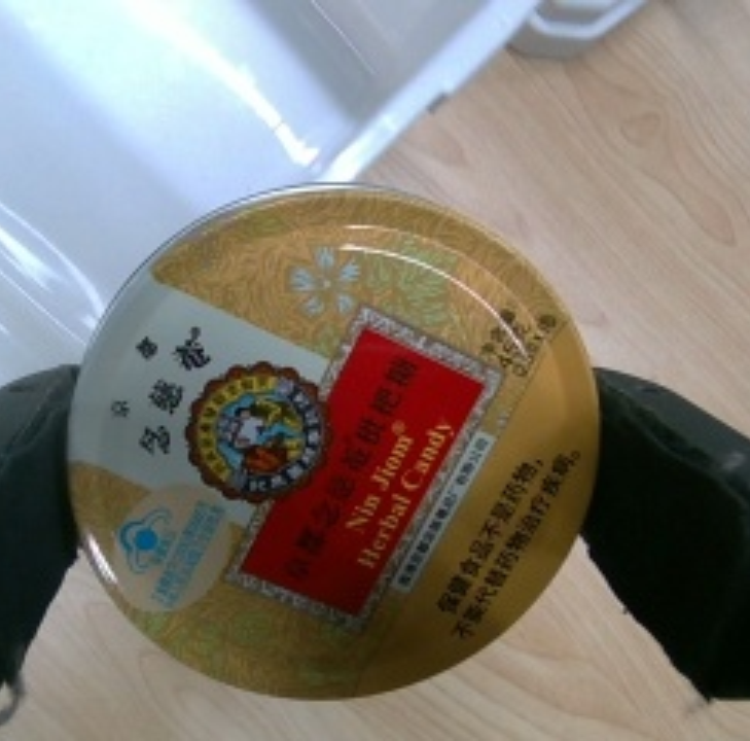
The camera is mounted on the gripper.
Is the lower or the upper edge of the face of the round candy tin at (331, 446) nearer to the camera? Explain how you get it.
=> Normal (right, down, forward): x=0.22, y=0.20, z=-0.95
Result: Upper.
